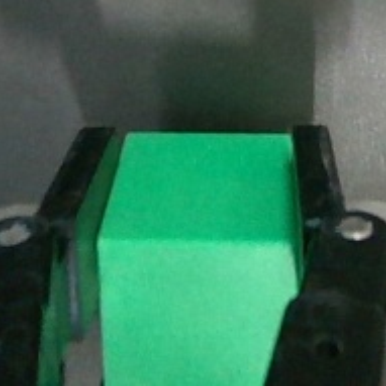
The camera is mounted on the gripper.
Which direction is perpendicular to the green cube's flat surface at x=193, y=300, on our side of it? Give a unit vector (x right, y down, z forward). [-0.08, 0.51, -0.86]
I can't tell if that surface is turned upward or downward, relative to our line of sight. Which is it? downward
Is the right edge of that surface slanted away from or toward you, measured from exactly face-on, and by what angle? 6° toward me
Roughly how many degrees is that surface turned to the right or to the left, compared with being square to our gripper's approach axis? 1° to the left
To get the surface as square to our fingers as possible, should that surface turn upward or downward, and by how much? turn it 6° upward
